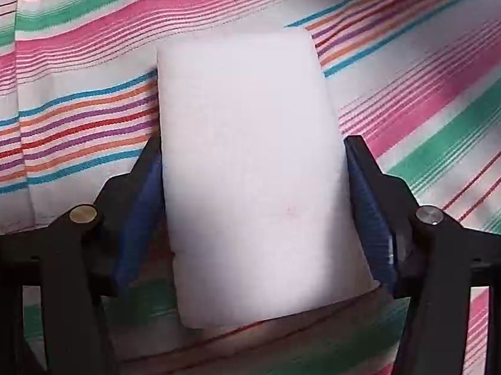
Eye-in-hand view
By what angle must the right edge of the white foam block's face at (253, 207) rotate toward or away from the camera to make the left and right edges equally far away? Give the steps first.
Normal (right, down, forward): [0.09, -0.25, -0.96]
Result: Turn it toward the camera by 5 degrees.

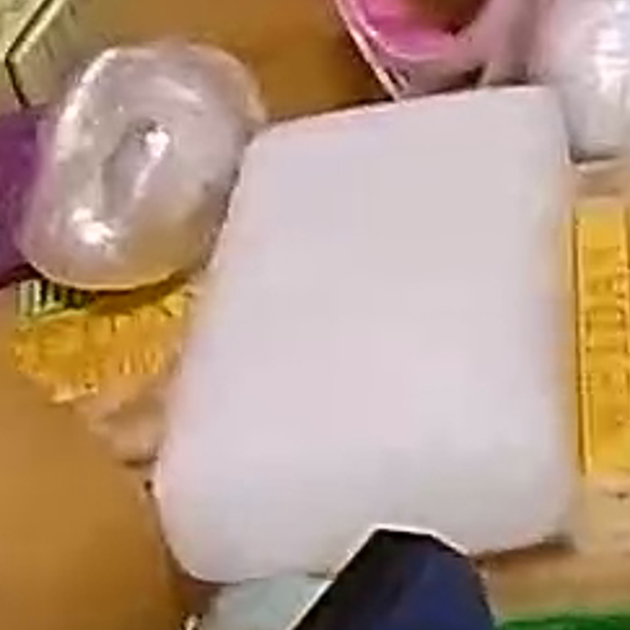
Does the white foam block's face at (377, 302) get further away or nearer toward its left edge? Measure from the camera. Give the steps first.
Normal (right, down, forward): [-0.26, -0.76, -0.59]
Result: Further away.

